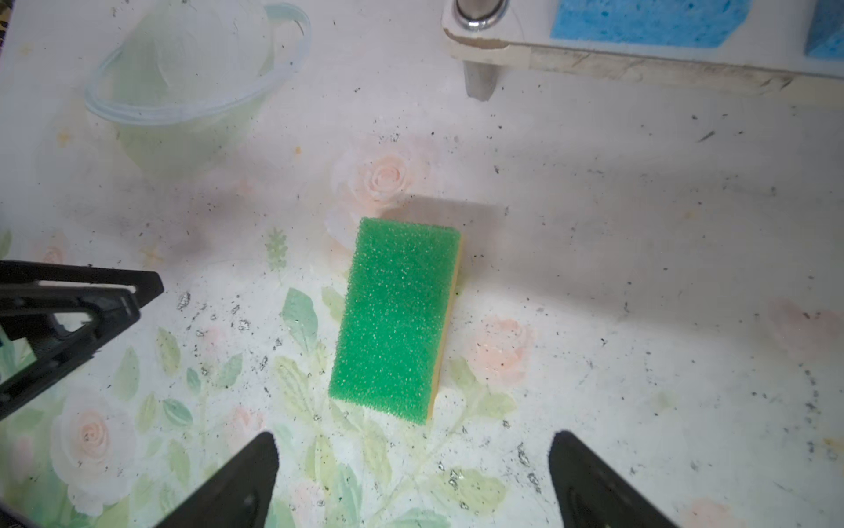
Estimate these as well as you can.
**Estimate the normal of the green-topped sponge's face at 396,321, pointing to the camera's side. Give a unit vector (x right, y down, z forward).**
(-0.20, -0.13, -0.97)

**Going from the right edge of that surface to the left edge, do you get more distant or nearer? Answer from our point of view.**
more distant

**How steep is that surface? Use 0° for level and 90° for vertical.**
1 deg

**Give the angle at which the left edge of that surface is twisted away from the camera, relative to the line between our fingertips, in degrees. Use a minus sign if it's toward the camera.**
14

